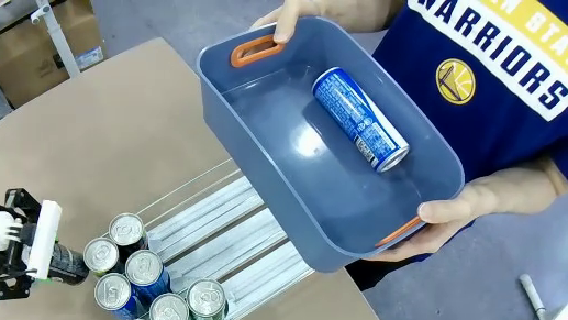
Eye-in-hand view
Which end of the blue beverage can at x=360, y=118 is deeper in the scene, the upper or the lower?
Upper.
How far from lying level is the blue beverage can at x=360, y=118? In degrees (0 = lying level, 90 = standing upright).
2°.
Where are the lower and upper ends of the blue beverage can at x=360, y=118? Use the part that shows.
x=396, y=163 and x=320, y=75
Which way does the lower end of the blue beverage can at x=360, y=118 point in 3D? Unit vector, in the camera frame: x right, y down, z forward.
[0.57, 0.75, -0.34]
